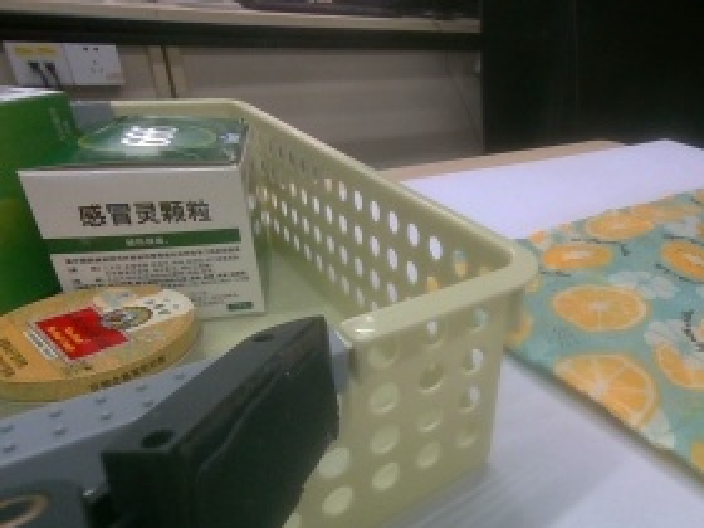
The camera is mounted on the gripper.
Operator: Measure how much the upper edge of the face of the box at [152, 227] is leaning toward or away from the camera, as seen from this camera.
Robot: 21 degrees toward the camera.
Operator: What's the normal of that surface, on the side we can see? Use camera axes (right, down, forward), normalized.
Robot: (0.11, 0.41, -0.91)
